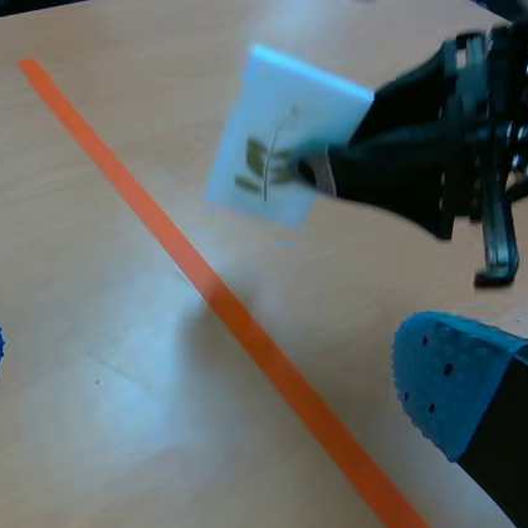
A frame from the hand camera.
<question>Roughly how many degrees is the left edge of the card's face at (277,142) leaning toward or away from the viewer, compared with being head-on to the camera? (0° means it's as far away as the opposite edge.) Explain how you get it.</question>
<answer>Normal (right, down, forward): x=-0.06, y=0.70, z=-0.71
Result: away by 2°</answer>
